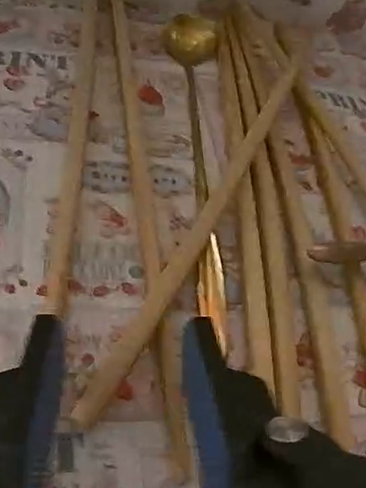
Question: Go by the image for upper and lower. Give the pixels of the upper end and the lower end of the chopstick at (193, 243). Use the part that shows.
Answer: (300, 55) and (76, 425)

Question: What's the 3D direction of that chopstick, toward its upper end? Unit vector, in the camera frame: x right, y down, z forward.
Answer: [0.42, -0.68, 0.60]

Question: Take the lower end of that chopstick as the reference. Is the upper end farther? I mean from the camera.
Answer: Yes

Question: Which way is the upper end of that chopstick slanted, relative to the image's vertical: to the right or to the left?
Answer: To the right

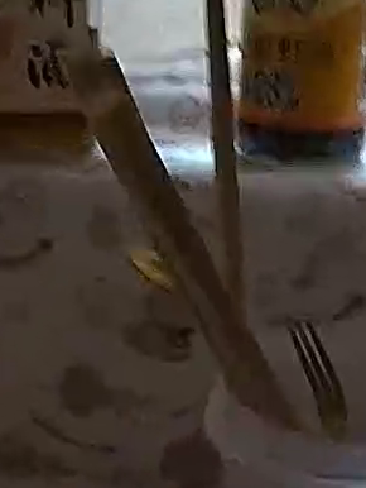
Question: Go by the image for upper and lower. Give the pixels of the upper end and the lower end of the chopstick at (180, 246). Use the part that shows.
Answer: (80, 53) and (284, 437)

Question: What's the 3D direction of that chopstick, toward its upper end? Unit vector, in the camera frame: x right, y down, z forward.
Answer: [-0.35, -0.66, -0.67]

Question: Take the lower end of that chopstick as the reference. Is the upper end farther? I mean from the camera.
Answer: No

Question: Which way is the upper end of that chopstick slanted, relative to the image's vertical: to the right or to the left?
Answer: To the left

